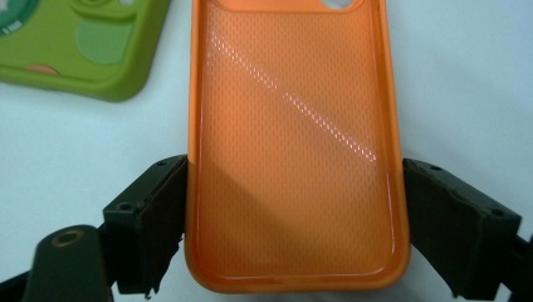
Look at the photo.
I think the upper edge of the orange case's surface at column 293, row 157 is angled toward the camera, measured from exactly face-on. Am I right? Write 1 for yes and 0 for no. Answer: 0
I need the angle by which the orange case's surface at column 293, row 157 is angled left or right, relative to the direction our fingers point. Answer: right by 1°
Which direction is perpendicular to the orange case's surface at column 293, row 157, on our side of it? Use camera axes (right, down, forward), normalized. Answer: x=0.02, y=-0.22, z=-0.97
